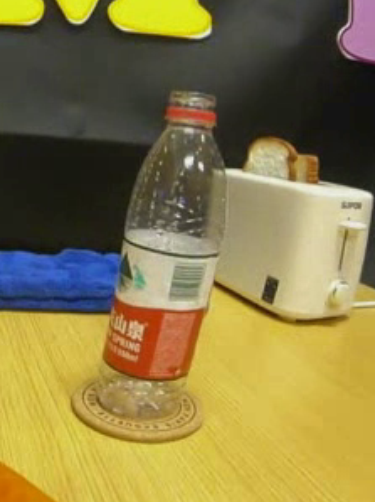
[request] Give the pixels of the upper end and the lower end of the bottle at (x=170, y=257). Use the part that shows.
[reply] (x=190, y=91) and (x=131, y=419)
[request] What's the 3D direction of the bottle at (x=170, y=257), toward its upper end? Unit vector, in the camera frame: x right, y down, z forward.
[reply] [0.16, -0.97, -0.16]
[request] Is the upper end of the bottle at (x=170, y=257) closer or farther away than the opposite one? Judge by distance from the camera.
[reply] closer
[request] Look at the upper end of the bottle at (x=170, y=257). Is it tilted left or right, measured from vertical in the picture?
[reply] right
